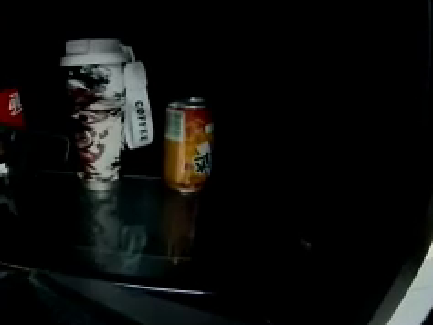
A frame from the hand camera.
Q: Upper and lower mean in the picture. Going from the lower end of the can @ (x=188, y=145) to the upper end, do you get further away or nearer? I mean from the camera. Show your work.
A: Ends: upper (x=190, y=97); lower (x=184, y=192)
Axis, lower to upper (right, down, forward): (0.11, -0.93, -0.35)
Result: Nearer.
